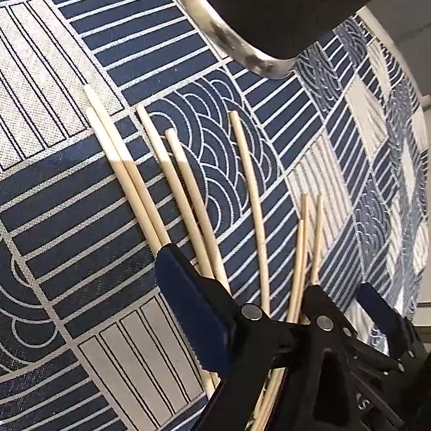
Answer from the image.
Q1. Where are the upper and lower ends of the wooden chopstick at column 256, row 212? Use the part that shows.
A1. column 232, row 110 and column 264, row 315

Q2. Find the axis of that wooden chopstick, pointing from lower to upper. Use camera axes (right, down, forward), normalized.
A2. [-0.20, -0.97, -0.12]

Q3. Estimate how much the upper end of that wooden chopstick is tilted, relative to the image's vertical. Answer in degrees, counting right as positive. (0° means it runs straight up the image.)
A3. -9

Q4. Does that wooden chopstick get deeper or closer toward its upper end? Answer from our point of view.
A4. closer

